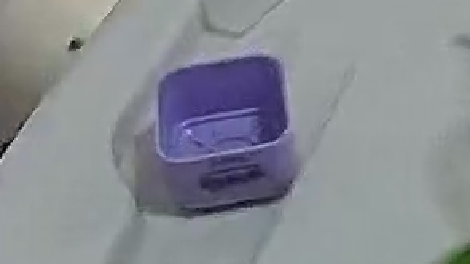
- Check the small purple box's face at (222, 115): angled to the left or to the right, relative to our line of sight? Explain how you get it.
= Normal (right, down, forward): (-0.20, -0.61, -0.76)
Result: Left
